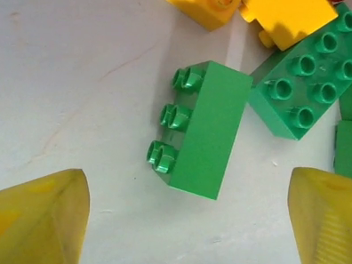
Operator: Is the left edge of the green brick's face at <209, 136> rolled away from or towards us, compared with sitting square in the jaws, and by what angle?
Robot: 15 deg towards us
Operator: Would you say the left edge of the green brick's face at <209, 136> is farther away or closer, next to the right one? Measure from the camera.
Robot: Closer
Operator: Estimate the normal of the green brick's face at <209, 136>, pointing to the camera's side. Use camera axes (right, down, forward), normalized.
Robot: x=0.22, y=0.11, z=-0.97
